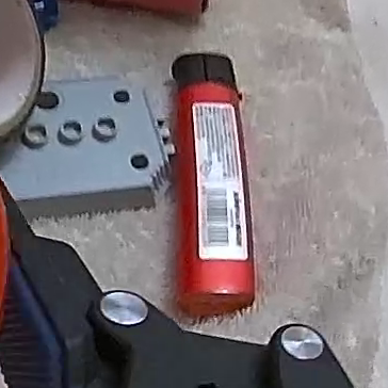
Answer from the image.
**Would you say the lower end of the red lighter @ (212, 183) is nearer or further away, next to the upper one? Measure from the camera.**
nearer

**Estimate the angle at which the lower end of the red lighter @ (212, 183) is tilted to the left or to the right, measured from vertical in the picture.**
right by 4°

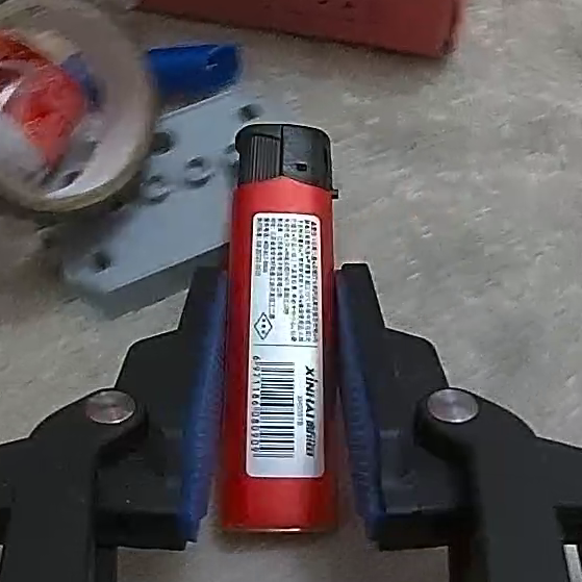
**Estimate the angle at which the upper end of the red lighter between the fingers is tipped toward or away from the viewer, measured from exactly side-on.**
away by 13°

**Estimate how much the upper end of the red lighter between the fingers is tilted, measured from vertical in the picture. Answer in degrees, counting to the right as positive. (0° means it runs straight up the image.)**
0

